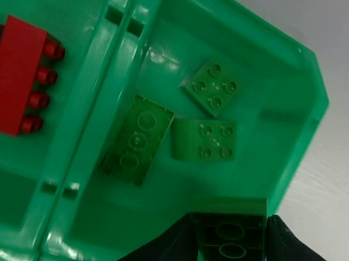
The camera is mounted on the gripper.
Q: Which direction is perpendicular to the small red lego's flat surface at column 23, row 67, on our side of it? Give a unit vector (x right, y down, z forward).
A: (0.08, 0.07, -0.99)
